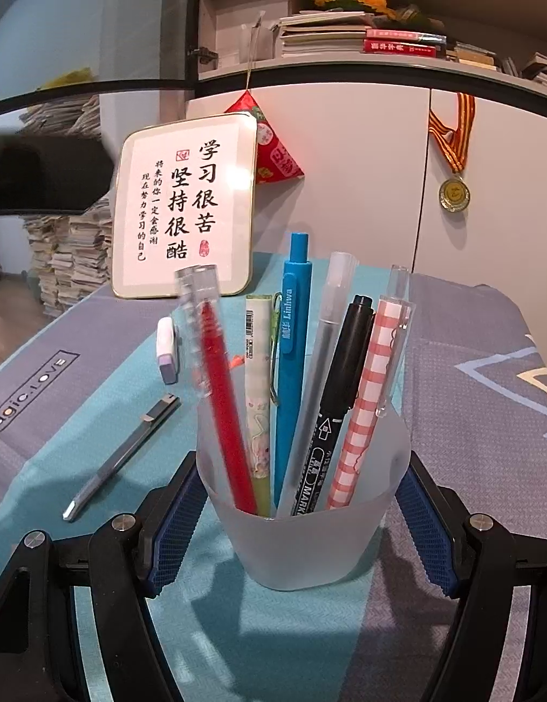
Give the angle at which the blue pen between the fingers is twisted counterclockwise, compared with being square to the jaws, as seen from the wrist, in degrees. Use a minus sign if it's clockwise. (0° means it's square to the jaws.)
-5
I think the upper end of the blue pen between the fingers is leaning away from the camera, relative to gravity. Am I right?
yes
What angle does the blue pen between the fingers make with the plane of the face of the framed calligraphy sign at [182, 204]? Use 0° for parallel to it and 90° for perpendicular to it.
6°
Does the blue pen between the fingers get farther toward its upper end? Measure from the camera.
no
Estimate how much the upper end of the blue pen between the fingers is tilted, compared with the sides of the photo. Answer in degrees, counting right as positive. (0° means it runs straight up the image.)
5
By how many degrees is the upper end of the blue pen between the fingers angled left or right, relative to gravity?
6° right
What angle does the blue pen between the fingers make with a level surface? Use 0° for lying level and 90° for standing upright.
70°
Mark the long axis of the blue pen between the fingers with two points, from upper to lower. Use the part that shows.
[301, 233] and [279, 506]
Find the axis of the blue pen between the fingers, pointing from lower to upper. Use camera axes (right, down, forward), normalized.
x=0.06, y=-0.96, z=-0.29
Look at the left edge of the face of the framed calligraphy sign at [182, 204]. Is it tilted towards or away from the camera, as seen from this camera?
away from the camera
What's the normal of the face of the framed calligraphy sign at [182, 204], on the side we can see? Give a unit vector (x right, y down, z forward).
x=-0.12, y=0.18, z=-0.98
